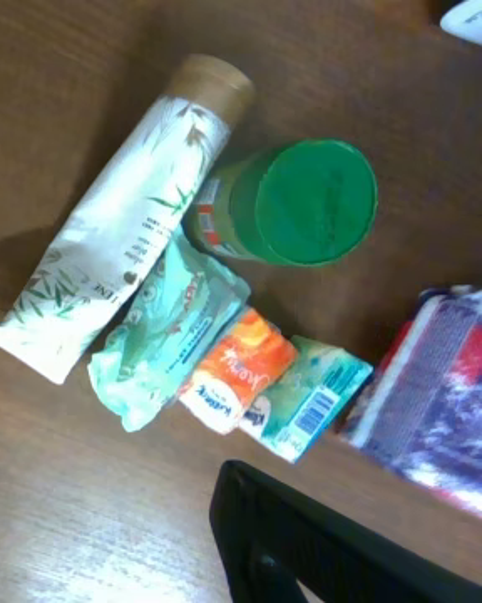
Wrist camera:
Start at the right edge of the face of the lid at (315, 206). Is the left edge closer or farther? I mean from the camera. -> closer
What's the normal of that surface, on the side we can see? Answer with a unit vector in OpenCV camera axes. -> x=0.50, y=0.15, z=-0.85
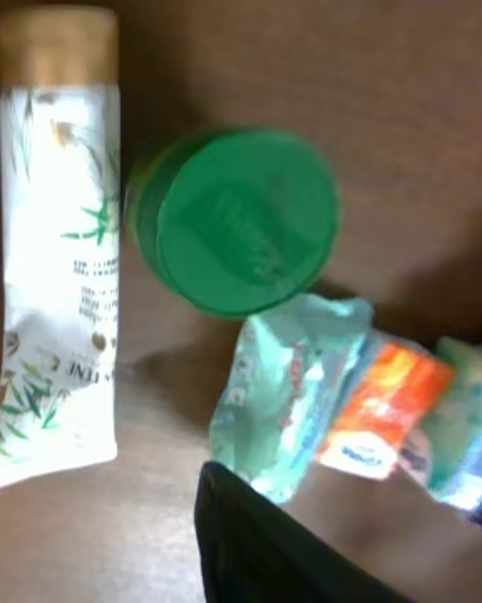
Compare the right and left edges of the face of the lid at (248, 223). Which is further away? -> right
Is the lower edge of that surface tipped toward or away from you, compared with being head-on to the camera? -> away
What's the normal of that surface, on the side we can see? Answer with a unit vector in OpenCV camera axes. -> x=0.40, y=0.31, z=-0.86
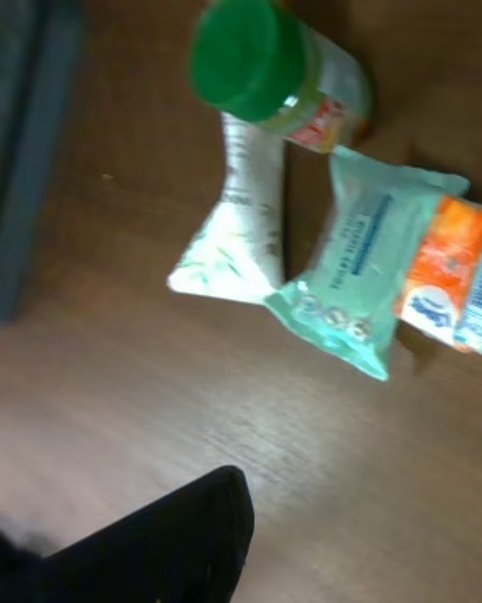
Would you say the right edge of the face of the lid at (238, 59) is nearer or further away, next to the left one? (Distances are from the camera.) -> nearer
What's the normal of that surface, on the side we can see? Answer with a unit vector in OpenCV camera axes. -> x=-0.77, y=-0.08, z=-0.64
